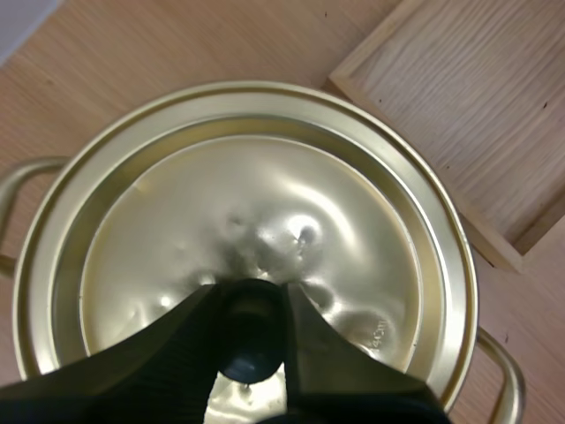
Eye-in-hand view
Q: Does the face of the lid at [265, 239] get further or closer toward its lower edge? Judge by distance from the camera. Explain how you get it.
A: Normal (right, down, forward): x=0.02, y=0.07, z=-1.00
Result: Further.
